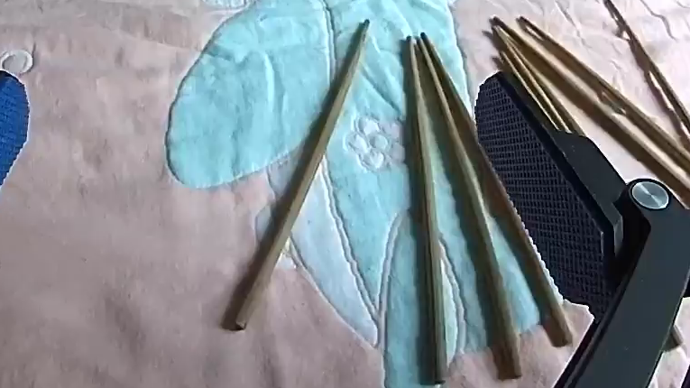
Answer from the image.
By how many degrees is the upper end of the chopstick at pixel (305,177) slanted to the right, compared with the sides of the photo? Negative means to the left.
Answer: 24
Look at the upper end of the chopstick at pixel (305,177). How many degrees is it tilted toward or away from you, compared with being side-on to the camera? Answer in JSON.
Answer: {"direction": "away", "degrees": 37}
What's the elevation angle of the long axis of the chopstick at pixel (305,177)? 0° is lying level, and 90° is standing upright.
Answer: 1 degree
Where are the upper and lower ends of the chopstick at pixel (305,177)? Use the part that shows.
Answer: (368,21) and (234,328)
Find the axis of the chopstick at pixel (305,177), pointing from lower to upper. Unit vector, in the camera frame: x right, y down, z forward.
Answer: (0.26, -0.79, 0.55)
